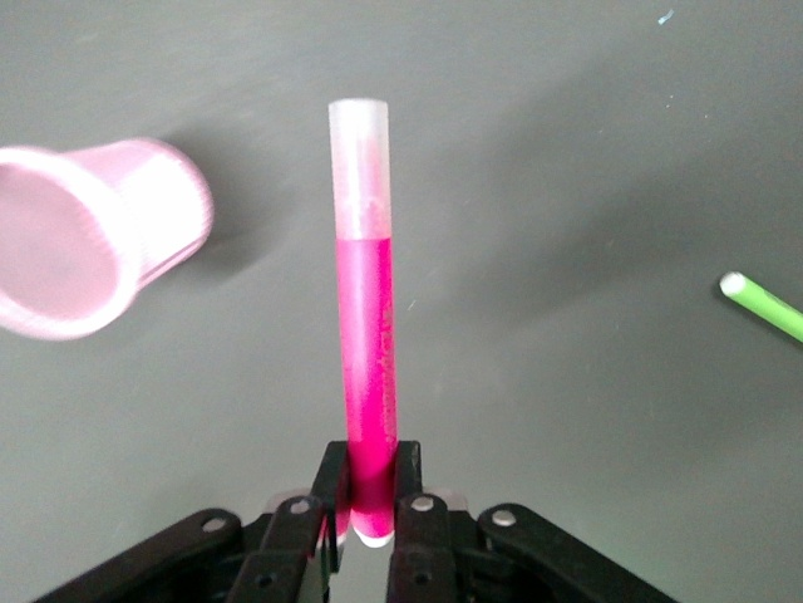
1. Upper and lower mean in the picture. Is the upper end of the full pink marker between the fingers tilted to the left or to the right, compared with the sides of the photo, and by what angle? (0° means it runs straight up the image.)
Left by 3°.
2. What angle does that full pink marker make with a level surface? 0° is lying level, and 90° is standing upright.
12°.
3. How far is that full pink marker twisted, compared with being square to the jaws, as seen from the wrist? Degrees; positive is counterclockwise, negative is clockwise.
1
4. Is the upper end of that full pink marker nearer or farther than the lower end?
Nearer.
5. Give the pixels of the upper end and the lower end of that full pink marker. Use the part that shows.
357,99 and 377,547
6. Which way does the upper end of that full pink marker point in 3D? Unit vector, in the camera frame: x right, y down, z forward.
[-0.03, -0.98, -0.18]
